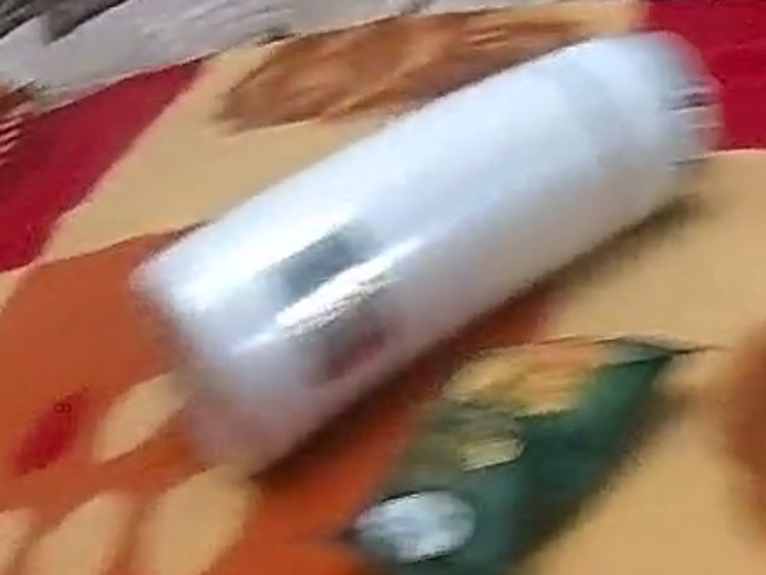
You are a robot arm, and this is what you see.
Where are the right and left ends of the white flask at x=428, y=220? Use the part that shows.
x=707, y=77 and x=170, y=398
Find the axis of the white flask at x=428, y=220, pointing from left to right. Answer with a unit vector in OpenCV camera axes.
(0.79, -0.47, 0.39)
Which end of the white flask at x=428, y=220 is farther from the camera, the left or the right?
the right end
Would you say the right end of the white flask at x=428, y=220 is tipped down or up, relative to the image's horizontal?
up
